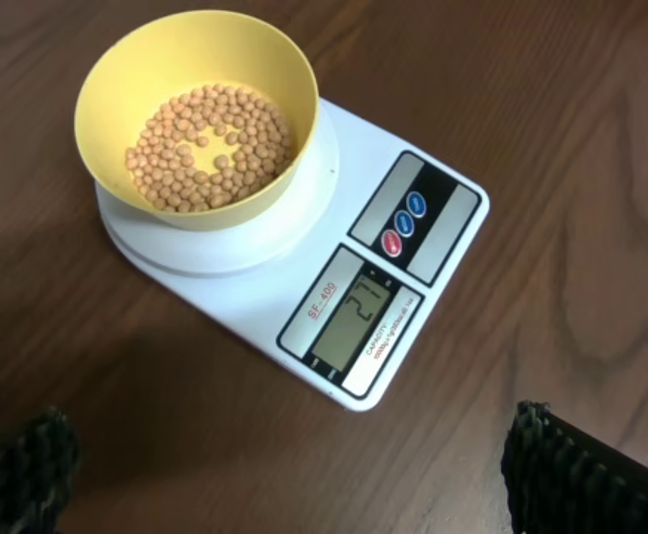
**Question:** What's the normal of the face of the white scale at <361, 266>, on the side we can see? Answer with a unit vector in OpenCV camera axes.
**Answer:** x=0.10, y=-0.30, z=-0.95

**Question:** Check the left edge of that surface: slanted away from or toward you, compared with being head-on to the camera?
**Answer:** Toward.

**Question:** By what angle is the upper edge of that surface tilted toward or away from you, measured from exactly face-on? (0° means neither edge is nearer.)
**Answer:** 18° away.

